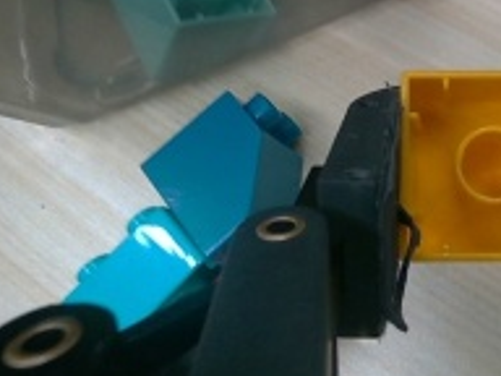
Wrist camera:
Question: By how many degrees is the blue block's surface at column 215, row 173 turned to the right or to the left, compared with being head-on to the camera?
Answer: To the left by 26 deg

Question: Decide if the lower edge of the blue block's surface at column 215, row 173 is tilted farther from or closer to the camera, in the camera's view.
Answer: Closer to the camera

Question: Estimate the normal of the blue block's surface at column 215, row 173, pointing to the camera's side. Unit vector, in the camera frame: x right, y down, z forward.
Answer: [-0.39, -0.19, -0.90]

